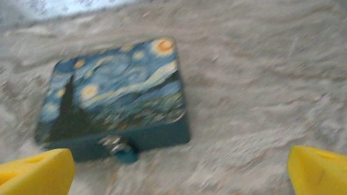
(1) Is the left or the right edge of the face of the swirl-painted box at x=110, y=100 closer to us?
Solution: the right edge
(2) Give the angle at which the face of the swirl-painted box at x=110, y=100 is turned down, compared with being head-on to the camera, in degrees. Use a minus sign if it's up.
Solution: -33
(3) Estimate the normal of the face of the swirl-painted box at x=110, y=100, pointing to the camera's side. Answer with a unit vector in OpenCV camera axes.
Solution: (-0.19, -0.51, -0.84)
